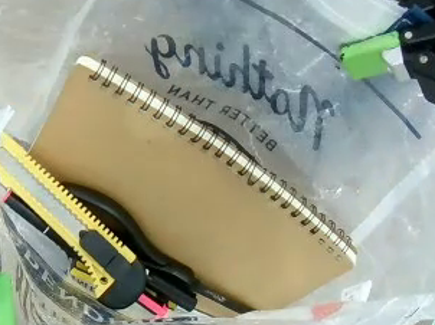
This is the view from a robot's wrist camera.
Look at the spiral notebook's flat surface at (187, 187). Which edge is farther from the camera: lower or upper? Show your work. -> Normal (right, down, forward): x=-0.14, y=0.65, z=-0.75
Result: lower
